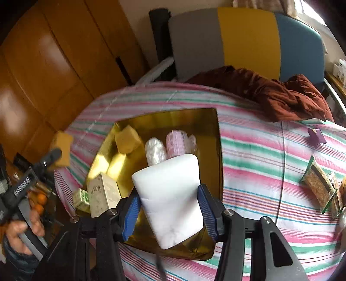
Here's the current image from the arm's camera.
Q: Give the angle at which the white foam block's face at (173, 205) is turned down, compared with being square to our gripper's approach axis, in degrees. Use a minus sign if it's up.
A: -5
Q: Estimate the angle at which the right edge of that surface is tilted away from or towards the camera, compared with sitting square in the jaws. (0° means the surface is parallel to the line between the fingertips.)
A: 20 degrees away from the camera
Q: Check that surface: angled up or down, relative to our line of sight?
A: Down
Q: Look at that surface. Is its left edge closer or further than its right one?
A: Closer
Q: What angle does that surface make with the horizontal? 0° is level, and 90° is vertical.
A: 58 degrees
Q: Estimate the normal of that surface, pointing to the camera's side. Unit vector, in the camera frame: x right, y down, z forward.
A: (0.36, 0.08, -0.93)
